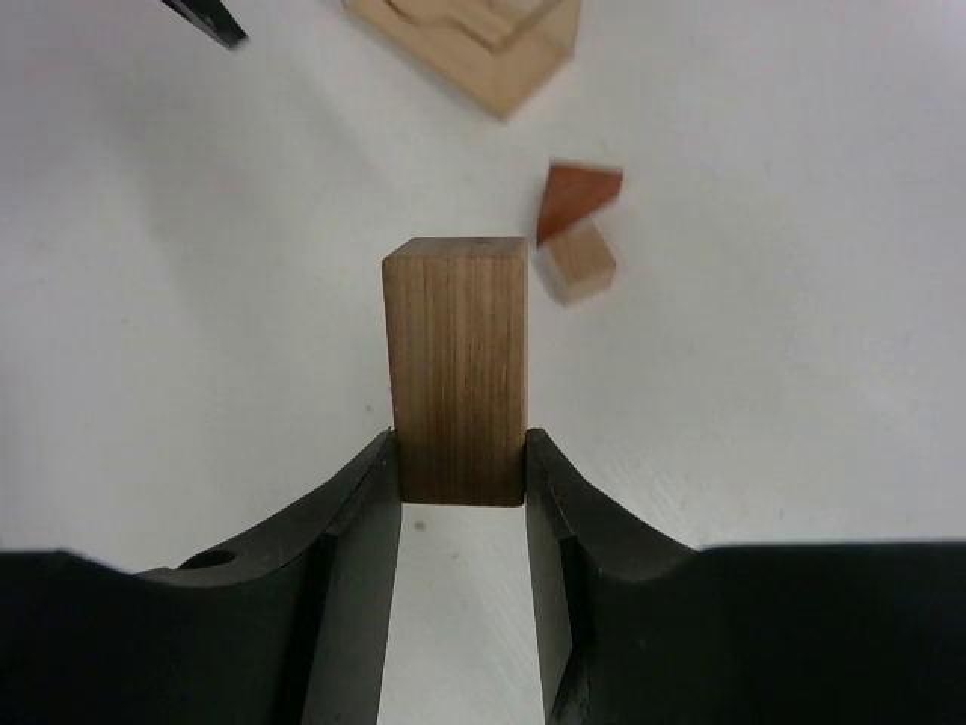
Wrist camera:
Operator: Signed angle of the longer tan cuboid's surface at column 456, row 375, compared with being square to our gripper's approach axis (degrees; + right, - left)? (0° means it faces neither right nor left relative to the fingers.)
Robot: -3
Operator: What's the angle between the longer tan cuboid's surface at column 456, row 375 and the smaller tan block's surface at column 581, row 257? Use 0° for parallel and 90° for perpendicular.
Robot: 30 deg
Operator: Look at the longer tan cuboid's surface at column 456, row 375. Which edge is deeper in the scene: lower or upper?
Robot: lower
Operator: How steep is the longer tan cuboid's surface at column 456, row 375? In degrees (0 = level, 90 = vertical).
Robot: 32 deg
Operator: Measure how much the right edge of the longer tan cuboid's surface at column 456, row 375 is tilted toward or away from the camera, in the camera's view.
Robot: toward by 5 deg
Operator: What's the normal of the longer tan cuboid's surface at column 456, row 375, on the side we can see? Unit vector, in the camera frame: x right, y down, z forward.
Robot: [-0.05, 0.27, -0.96]
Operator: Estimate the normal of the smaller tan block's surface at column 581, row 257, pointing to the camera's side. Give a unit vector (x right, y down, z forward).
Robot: [-0.05, -0.25, -0.97]
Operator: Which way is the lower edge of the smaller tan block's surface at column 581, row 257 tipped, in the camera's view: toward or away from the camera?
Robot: toward
